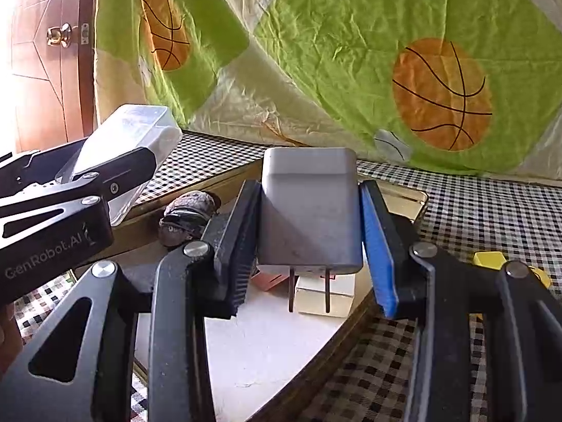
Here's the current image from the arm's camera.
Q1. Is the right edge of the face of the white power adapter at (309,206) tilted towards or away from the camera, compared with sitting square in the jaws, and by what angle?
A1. 2° towards the camera

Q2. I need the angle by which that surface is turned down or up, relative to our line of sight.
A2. 17° up

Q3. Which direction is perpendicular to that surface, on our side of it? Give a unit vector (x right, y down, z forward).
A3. (-0.11, -0.28, -0.95)

